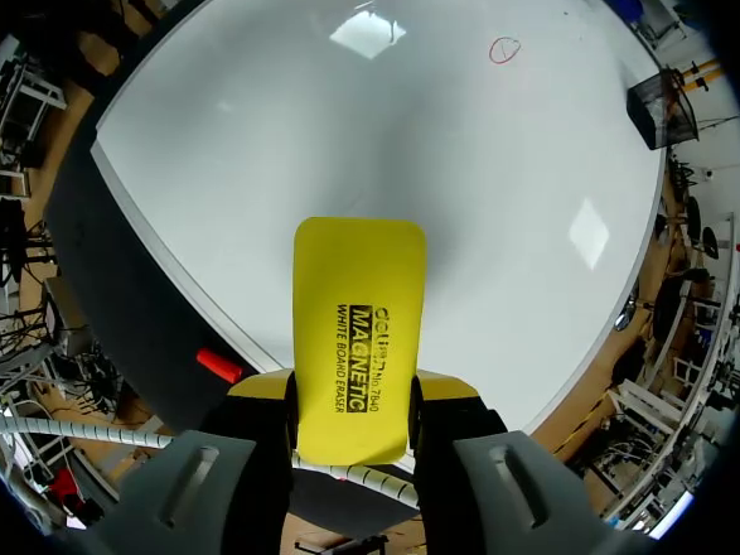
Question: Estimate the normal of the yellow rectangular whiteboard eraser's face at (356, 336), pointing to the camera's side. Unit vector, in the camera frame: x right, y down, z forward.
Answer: [0.09, 0.03, -1.00]

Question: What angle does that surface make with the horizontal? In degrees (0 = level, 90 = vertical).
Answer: 7 deg

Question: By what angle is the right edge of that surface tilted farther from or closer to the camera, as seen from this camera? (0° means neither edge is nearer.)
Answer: 2 deg farther

